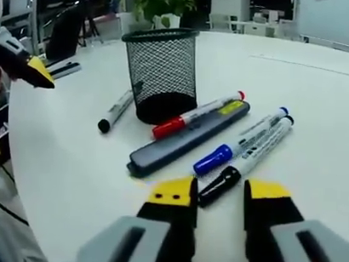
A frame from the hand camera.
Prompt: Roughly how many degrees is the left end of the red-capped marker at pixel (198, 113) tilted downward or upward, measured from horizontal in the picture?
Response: downward by 25 degrees

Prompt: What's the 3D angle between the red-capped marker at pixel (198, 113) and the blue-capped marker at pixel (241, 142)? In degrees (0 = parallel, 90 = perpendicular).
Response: 1 degree

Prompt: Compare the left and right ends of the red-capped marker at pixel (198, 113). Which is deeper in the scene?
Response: the right end

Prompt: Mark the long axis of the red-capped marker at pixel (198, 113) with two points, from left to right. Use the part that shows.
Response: (153, 134) and (243, 91)

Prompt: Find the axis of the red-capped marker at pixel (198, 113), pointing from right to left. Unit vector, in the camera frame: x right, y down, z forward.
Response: x=-0.84, y=0.41, z=-0.35

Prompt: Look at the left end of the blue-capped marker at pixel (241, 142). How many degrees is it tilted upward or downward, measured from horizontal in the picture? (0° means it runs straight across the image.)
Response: downward by 35 degrees

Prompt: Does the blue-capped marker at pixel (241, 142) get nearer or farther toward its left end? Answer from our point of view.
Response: nearer

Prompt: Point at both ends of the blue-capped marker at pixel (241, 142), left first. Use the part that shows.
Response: (195, 172) and (286, 108)

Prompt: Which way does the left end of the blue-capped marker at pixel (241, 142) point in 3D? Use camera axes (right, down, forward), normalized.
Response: x=-0.85, y=0.40, z=-0.34

